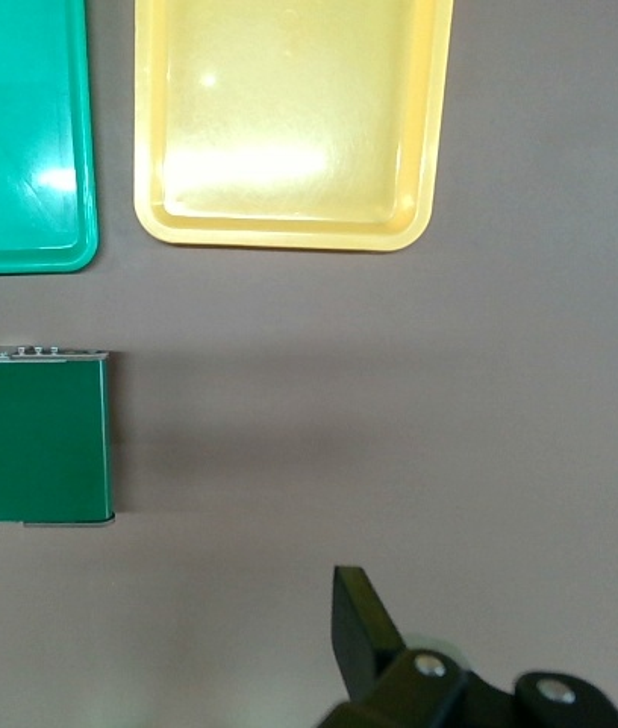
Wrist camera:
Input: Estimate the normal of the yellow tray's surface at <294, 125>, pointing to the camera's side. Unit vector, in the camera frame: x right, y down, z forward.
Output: [0.16, 0.21, -0.97]
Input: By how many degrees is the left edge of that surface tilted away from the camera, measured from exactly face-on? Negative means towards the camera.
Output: -7
